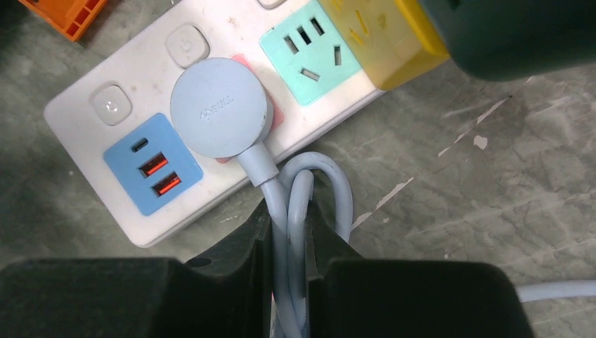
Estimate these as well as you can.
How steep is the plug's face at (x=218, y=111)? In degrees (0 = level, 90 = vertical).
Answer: 3°
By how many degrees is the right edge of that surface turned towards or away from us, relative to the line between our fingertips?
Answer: Towards us by 1°
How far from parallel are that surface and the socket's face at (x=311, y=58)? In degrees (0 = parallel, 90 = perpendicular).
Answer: 2°
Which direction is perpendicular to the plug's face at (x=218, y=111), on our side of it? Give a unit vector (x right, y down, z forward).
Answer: x=-0.04, y=0.06, z=-1.00
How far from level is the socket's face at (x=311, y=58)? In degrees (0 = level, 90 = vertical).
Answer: 2°
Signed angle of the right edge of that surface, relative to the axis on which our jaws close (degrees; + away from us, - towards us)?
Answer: -2
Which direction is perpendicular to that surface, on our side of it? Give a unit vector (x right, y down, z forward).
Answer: x=-0.06, y=0.10, z=-0.99
